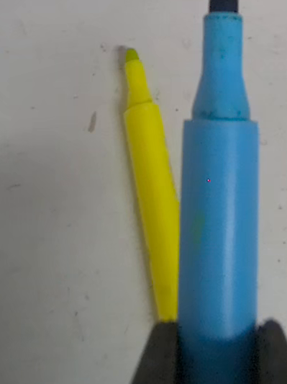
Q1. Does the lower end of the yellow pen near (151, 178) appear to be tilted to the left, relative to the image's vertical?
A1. no

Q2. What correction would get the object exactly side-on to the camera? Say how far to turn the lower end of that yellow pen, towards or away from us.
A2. turn it away from us by 12 degrees

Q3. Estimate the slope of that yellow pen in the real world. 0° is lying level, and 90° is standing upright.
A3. 1 degree

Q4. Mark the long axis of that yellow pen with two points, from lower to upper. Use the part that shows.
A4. (173, 321) and (131, 49)

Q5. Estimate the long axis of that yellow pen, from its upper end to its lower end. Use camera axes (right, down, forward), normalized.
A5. x=0.17, y=0.97, z=-0.17

